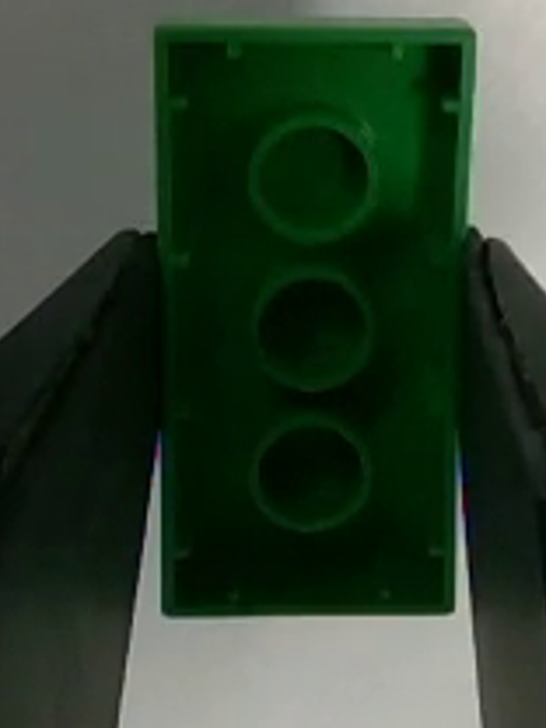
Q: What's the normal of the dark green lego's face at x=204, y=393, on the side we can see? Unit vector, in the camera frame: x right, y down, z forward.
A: (0.01, 0.26, -0.96)
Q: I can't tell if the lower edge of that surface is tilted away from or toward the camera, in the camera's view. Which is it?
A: Away.
